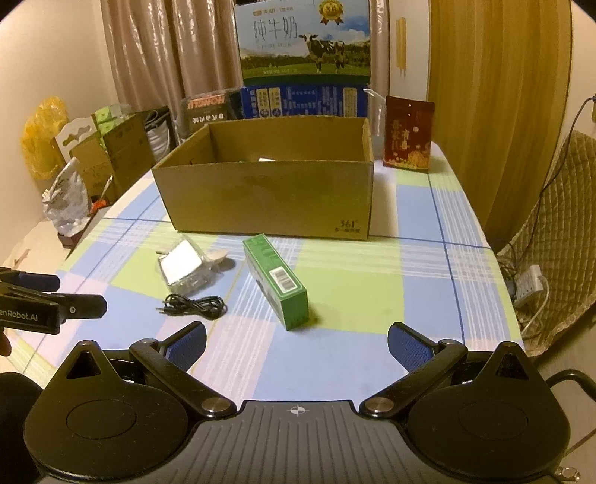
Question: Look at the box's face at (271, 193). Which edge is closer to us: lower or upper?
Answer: the upper edge

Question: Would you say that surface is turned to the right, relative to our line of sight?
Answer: nope

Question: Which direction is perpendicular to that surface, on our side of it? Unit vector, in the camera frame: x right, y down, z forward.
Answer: x=-0.17, y=0.67, z=-0.72

